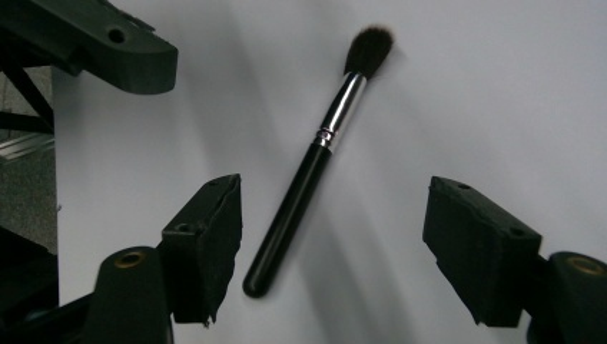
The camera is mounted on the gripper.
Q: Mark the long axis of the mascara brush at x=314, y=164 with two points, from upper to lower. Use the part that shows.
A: x=381, y=27 and x=249, y=295
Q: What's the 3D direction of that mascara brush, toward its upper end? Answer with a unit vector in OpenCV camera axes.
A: [0.42, -0.85, 0.31]
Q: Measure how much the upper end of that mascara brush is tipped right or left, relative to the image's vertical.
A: 26 degrees right
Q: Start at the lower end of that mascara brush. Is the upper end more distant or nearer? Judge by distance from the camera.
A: more distant
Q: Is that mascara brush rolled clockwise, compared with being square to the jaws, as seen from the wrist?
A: yes
